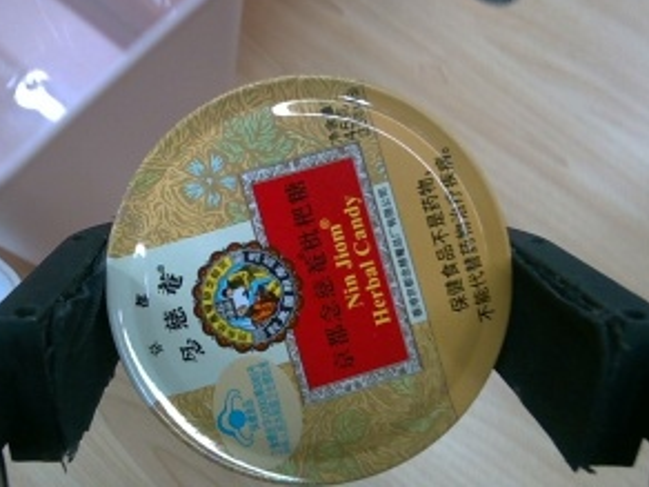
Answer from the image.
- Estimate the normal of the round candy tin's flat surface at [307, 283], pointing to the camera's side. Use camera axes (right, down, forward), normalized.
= [0.18, -0.02, -0.98]
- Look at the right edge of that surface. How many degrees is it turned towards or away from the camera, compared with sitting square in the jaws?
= away from the camera by 2 deg
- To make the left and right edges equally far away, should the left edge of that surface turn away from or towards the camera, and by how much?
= turn it away from the camera by 8 deg
